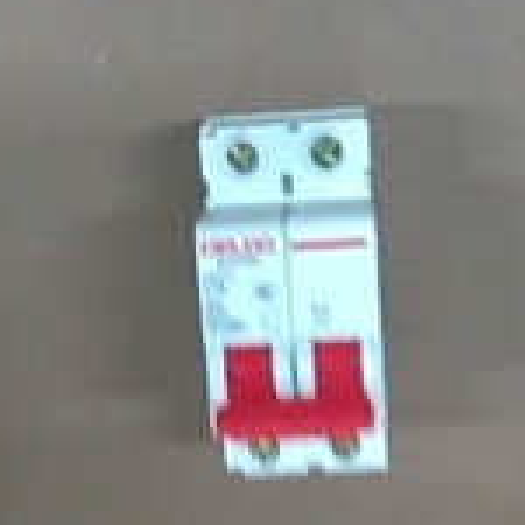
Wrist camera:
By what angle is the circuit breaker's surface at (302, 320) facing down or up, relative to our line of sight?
Down by 5°
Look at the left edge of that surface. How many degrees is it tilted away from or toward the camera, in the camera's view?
Away by 2°
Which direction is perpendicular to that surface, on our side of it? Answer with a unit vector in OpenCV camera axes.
x=-0.07, y=0.05, z=-1.00
